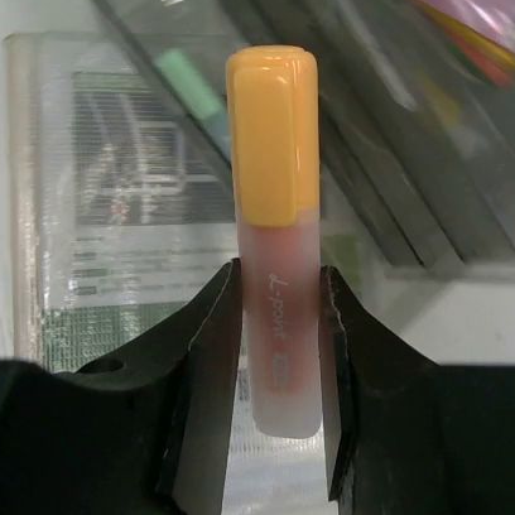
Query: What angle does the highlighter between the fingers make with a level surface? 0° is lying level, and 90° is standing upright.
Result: 30 deg
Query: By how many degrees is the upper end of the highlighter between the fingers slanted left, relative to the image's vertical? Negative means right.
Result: 3
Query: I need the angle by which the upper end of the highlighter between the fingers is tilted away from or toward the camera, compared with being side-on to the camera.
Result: 31 deg toward
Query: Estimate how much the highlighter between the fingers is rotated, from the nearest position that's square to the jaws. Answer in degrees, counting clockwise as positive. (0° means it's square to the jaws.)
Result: -2
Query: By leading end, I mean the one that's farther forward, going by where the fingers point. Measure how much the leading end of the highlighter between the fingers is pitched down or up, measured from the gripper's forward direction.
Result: 64 deg up
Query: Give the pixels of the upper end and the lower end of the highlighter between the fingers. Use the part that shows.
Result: (268, 46) and (290, 438)
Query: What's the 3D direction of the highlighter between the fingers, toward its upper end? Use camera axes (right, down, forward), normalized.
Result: [-0.07, -0.87, -0.48]
